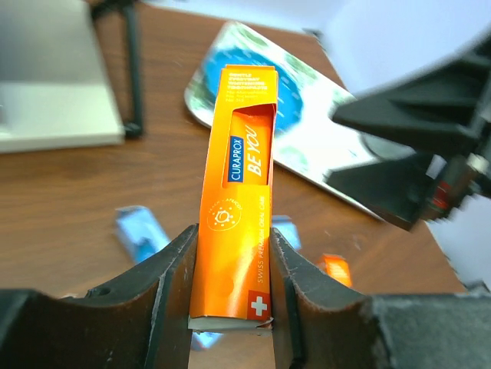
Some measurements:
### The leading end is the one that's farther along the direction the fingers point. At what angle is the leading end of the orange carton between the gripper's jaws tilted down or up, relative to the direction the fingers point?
8 degrees up

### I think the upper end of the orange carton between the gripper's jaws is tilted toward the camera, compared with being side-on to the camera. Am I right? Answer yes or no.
no

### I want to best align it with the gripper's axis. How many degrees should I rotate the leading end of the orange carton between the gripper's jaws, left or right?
turn it 2 degrees left

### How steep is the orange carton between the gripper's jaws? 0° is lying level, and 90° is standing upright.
3 degrees

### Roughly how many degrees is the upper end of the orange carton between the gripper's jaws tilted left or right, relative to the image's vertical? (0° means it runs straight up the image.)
3 degrees right

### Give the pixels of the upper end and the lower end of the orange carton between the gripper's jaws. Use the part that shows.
(244, 64) and (229, 332)

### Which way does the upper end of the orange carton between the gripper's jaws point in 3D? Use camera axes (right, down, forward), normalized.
x=0.03, y=-0.82, z=0.57

